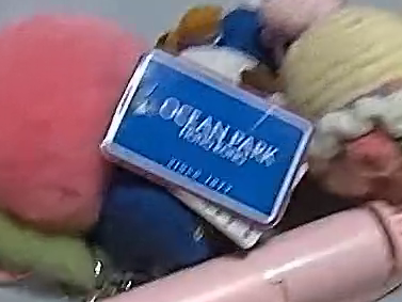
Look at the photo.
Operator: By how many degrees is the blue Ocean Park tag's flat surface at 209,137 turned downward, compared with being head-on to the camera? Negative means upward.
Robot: -14
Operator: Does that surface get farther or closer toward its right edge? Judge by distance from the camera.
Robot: Farther.
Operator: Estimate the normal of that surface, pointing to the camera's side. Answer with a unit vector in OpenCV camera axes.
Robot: (0.23, -0.23, -0.95)
